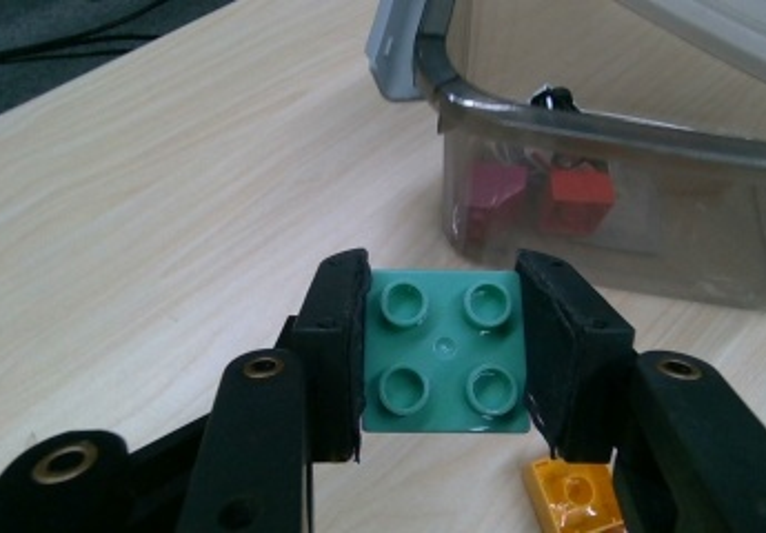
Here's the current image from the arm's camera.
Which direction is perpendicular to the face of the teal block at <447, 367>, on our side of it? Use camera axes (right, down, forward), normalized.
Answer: (-0.01, -0.32, -0.95)
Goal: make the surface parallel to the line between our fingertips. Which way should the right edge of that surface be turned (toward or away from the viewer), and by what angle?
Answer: turn it toward the viewer by 1°
